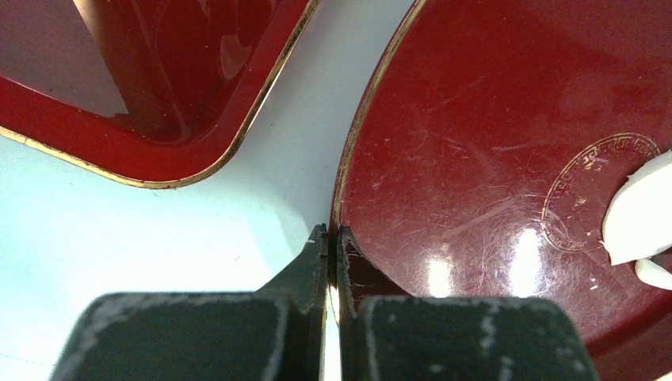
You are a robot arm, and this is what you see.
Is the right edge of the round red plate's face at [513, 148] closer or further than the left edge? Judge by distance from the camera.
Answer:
Further.
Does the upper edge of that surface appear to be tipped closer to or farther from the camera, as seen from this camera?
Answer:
Closer.
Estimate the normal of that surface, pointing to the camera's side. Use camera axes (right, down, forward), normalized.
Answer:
[0.24, 0.41, -0.88]
